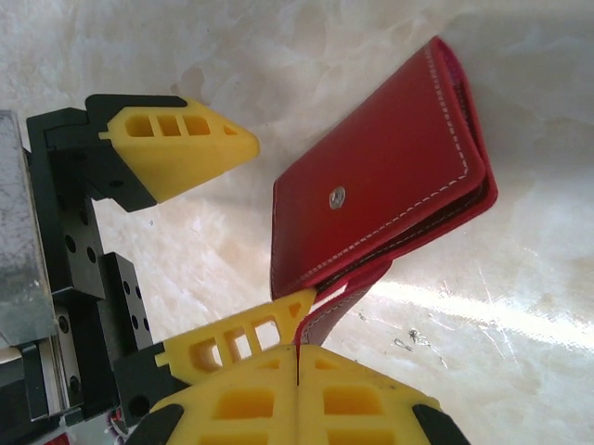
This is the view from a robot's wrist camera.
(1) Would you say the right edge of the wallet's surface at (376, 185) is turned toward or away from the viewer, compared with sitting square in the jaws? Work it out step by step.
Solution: Normal (right, down, forward): (-0.82, -0.32, -0.47)
Line between the fingertips: (1.00, 0.00, 0.00)
Result: Toward.
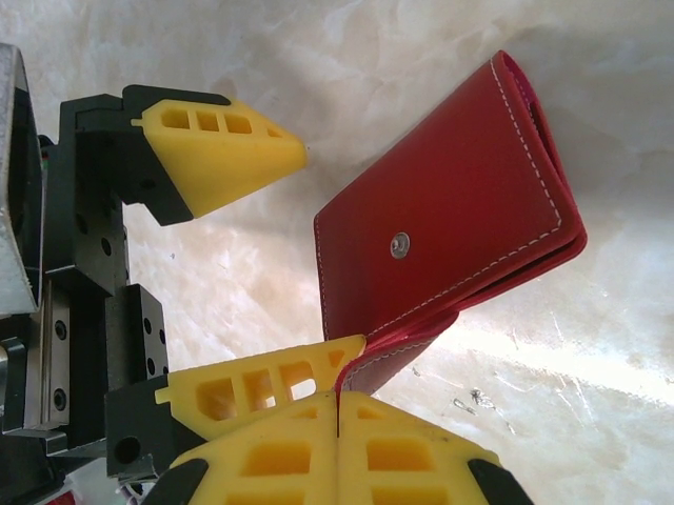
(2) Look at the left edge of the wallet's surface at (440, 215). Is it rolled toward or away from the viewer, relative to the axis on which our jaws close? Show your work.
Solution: Normal (right, down, forward): (-0.82, -0.21, -0.53)
Line between the fingertips: (1.00, 0.00, 0.00)
Result: Away.
